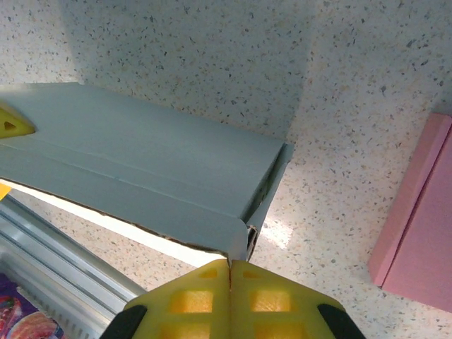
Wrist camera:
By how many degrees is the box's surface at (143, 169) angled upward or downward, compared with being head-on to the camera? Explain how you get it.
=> Normal (right, down, forward): x=0.18, y=-0.88, z=-0.44
Result: 61 deg up
